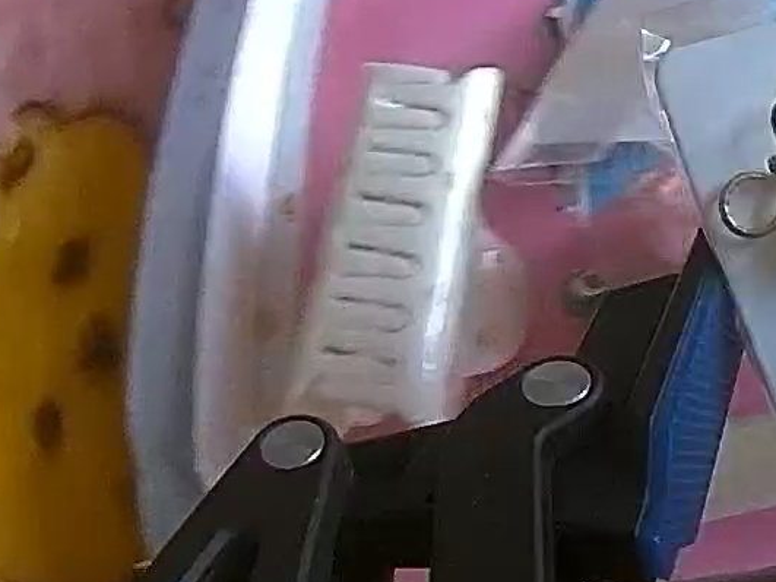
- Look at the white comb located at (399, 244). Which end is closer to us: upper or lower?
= lower
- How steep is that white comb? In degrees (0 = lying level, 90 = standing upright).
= 2°
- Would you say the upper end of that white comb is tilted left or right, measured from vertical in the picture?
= right
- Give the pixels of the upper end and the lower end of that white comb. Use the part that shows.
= (447, 51) and (366, 439)
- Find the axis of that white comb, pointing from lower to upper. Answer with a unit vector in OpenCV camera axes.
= [0.22, -0.91, 0.35]
